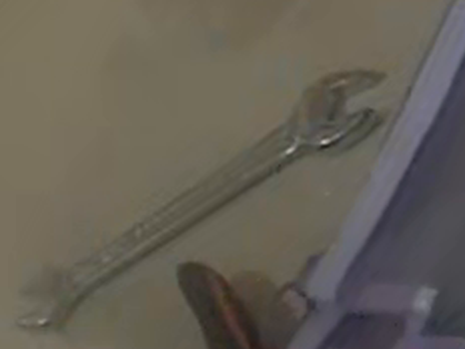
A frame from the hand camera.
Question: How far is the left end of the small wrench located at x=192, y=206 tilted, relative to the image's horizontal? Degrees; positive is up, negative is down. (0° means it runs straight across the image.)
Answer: -33

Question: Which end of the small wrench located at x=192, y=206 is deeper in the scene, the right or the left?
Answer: The left end

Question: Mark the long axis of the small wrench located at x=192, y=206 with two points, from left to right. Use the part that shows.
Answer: x=17, y=321 and x=385, y=79

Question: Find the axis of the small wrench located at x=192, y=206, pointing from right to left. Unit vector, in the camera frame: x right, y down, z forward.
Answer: [-0.80, 0.56, 0.21]

